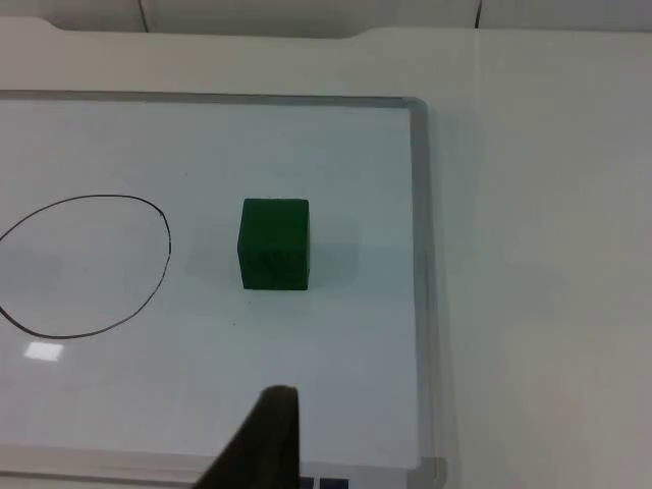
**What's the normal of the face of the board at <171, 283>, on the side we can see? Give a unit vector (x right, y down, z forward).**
(-0.03, -0.66, -0.75)

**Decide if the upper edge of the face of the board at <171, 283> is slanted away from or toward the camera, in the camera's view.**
away

